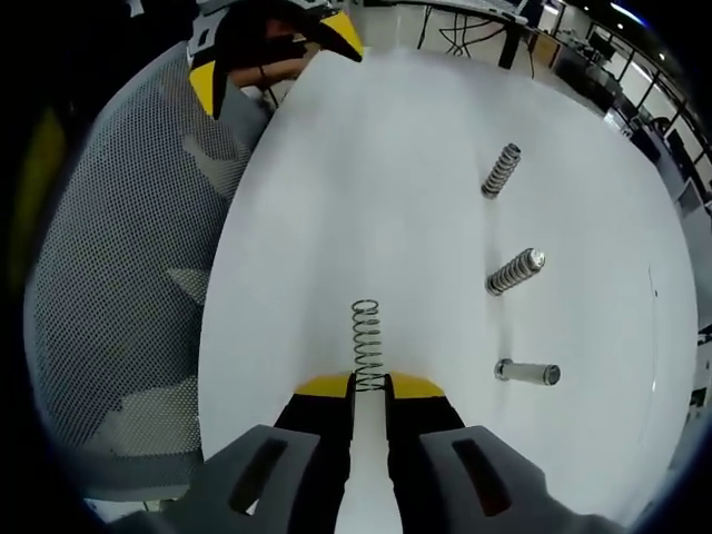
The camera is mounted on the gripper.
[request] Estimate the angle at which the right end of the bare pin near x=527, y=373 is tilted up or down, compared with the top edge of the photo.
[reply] 6 degrees down.
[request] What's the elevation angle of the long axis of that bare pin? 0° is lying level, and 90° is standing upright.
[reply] 89 degrees.
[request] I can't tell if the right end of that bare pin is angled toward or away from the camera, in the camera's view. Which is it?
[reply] Toward the camera.
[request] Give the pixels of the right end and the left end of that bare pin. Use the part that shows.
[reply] x=560, y=375 and x=494, y=369
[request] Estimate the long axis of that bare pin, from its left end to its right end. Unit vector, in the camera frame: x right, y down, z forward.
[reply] (-0.09, -0.33, -0.94)
